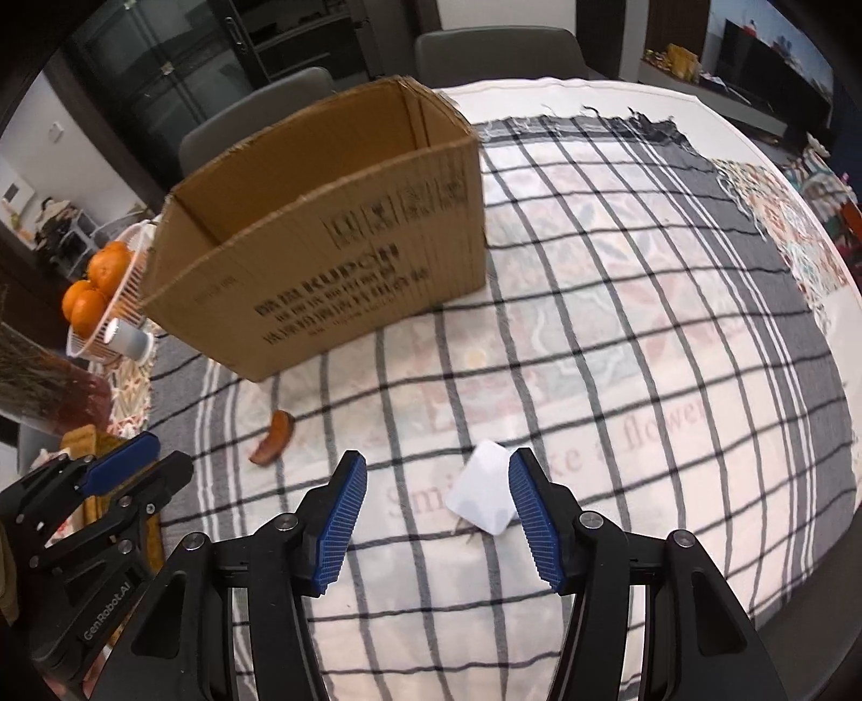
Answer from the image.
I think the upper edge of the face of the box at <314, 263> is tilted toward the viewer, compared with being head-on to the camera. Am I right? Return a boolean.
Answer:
True
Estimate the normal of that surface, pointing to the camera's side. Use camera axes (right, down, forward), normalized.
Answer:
[0.32, 0.85, -0.42]
